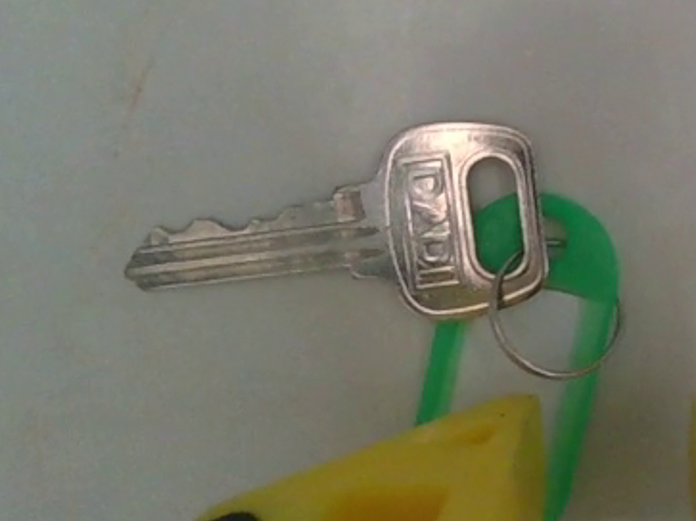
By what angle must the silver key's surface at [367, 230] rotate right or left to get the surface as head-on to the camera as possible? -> turn it 14 deg right
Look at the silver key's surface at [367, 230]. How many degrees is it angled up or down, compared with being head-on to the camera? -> 10 deg down
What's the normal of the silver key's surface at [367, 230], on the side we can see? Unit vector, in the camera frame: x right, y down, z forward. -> [-0.26, 0.20, -0.94]
